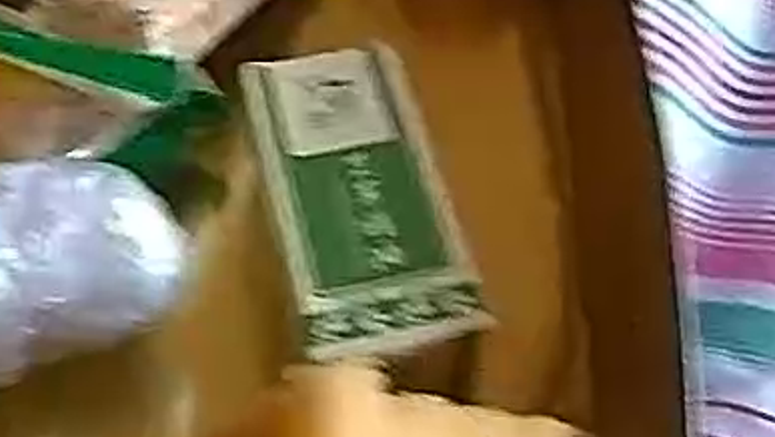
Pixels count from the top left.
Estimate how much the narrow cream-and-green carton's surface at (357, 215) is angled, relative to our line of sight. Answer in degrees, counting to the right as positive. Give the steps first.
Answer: Normal (right, down, forward): x=0.04, y=-0.62, z=-0.79
Result: 1
